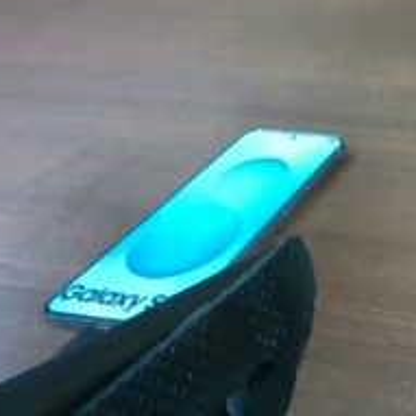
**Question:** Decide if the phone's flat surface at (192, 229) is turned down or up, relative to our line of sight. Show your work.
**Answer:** Normal (right, down, forward): (-0.29, -0.79, -0.54)
Result: Up.

